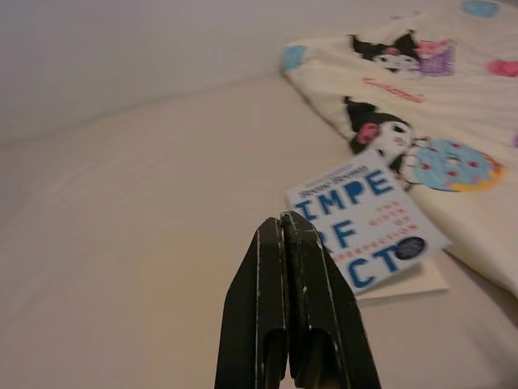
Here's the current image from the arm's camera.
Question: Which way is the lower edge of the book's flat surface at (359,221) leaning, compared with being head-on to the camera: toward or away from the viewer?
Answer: Toward the viewer.

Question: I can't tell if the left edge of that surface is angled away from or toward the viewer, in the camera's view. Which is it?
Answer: Away from the viewer.

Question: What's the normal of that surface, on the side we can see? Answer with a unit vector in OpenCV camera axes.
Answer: [-0.39, -0.68, -0.62]

